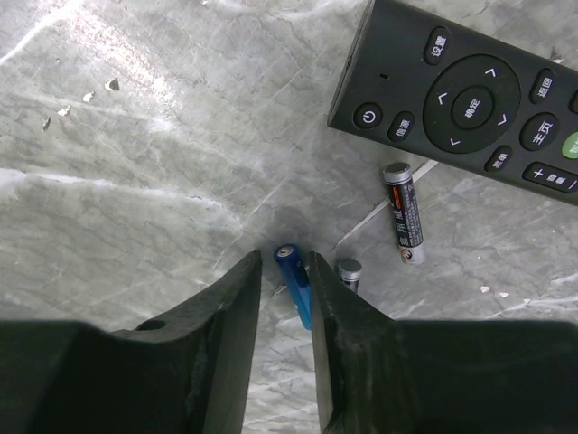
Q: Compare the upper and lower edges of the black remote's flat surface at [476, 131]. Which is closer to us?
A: The upper edge.
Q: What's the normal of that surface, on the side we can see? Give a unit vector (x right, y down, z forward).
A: (0.01, 0.46, -0.89)
